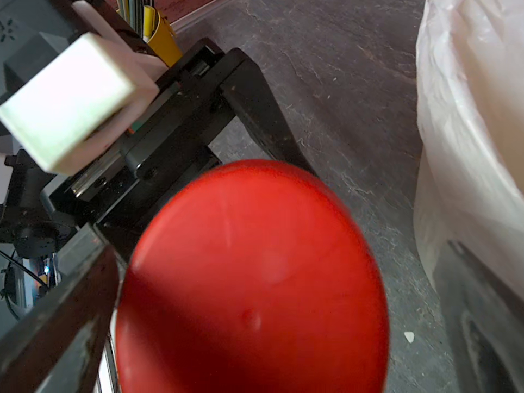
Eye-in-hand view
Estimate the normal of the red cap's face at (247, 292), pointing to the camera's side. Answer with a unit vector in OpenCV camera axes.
[-0.03, 0.17, -0.99]
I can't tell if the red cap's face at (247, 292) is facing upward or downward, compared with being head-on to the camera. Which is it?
down
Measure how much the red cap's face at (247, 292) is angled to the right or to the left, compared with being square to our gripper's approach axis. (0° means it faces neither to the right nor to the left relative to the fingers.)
0°
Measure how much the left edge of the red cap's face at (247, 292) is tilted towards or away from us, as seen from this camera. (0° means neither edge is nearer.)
away by 4°
